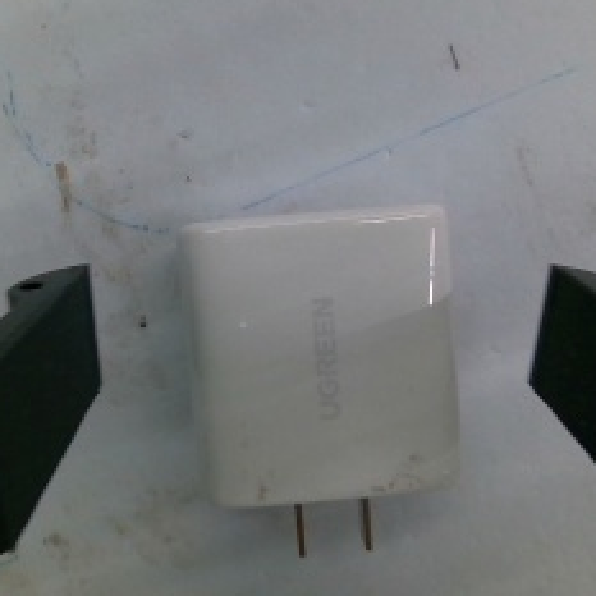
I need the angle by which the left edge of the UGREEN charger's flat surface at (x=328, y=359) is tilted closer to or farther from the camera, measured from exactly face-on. closer to the camera by 7 deg
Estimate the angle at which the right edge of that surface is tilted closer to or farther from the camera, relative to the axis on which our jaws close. 0 deg
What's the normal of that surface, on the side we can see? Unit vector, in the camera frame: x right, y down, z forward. [0.06, 0.07, -1.00]
